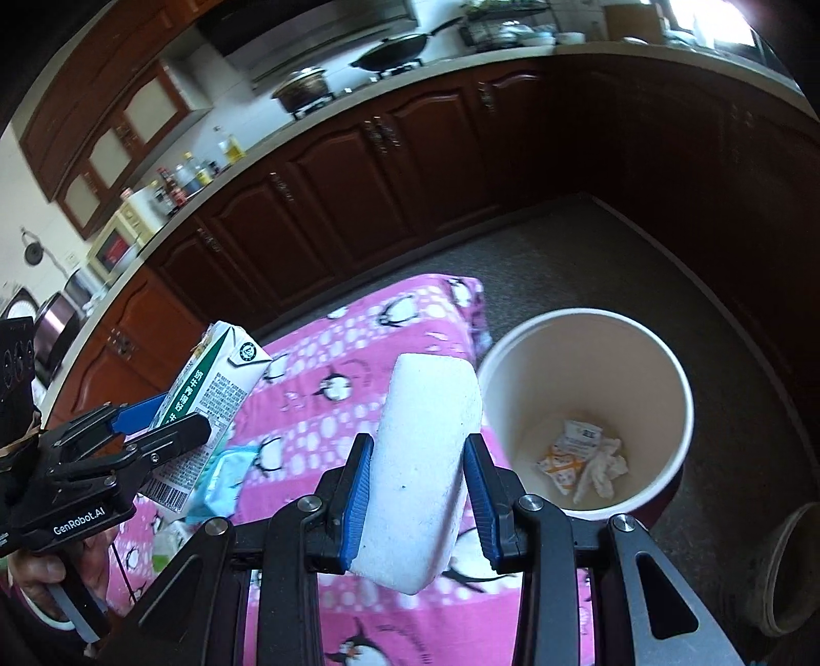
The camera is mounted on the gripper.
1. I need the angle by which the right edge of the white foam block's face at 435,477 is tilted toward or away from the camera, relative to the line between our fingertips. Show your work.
Normal (right, down, forward): (-0.17, -0.47, -0.87)
Line between the fingertips: (1.00, 0.00, -0.01)
Result: Toward the camera by 10°.
